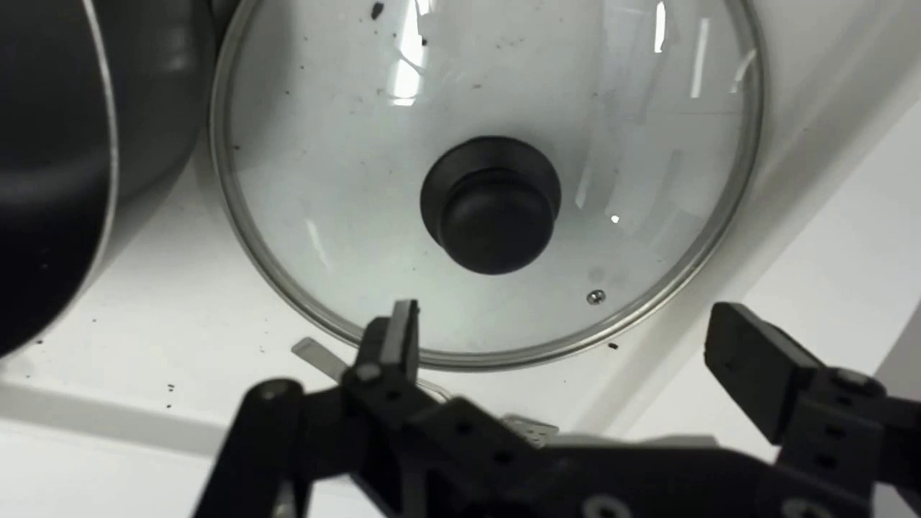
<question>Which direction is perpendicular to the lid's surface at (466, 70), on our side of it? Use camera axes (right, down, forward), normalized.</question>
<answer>[0.01, 0.54, -0.84]</answer>
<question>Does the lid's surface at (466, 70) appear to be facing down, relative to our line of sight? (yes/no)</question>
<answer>yes</answer>
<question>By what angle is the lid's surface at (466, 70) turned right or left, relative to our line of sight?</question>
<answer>right by 1°</answer>
